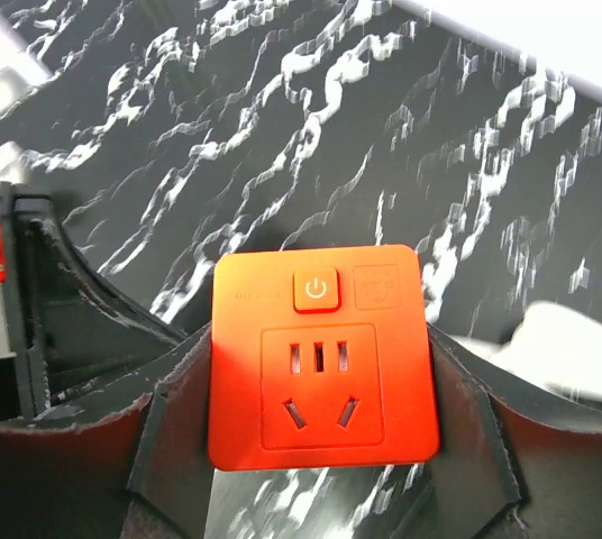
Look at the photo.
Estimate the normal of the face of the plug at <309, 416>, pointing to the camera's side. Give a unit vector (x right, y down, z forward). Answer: x=-0.10, y=-0.37, z=-0.92
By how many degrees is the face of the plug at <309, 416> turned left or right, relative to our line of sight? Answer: left by 5 degrees
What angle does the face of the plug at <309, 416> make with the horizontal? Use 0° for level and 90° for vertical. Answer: 5 degrees
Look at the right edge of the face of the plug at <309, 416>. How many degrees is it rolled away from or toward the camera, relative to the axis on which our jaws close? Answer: toward by 2 degrees
